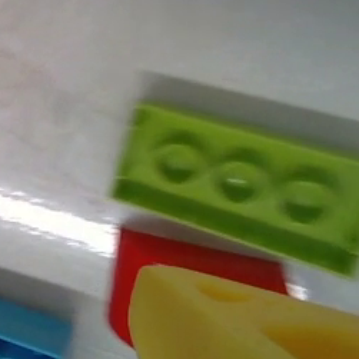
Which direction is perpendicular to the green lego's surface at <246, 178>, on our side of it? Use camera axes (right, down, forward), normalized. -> [-0.03, 0.30, -0.95]
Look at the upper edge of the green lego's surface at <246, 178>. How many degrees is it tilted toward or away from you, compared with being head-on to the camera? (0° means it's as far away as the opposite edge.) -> toward by 17°
